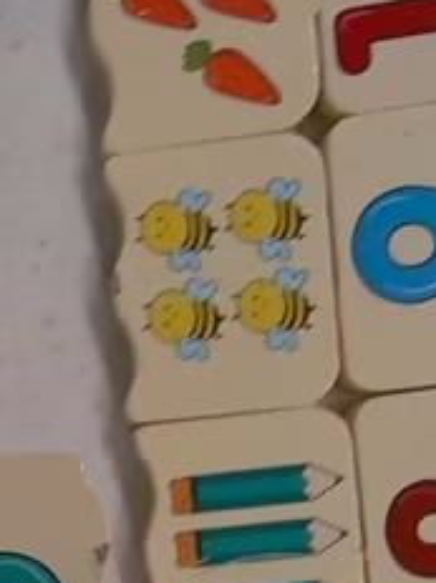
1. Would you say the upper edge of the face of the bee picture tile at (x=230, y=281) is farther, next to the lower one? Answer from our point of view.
yes
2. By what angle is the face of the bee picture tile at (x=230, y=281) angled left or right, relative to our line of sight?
12° right
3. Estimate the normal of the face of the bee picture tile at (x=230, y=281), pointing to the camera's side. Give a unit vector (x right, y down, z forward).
(0.19, -0.17, -0.97)
